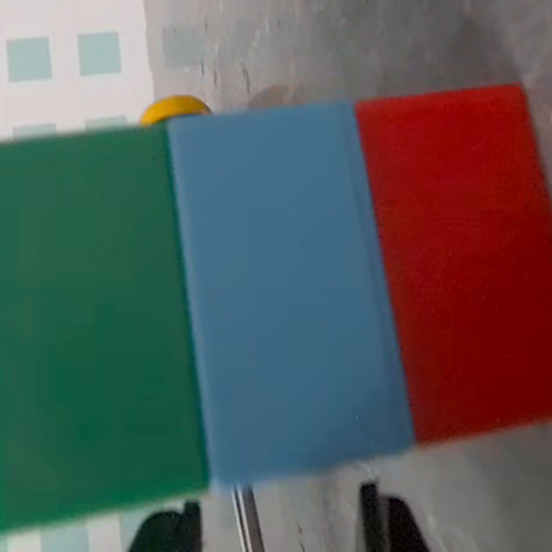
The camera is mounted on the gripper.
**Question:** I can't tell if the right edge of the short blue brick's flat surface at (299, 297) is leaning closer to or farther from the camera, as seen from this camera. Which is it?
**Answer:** Farther

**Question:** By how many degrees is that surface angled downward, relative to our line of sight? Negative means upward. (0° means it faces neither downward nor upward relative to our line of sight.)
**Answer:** -7

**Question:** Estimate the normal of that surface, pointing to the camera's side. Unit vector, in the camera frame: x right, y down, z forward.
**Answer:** x=0.21, y=-0.14, z=-0.97

